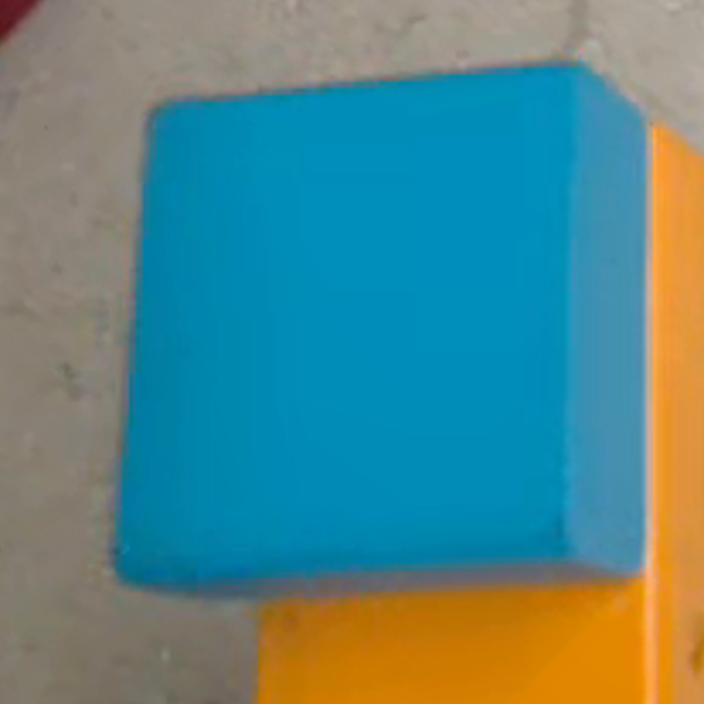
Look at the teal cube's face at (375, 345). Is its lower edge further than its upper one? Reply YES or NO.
NO
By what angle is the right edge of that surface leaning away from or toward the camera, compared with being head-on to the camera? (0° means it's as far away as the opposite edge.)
23° toward
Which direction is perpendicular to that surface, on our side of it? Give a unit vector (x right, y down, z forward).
x=-0.40, y=-0.16, z=-0.90
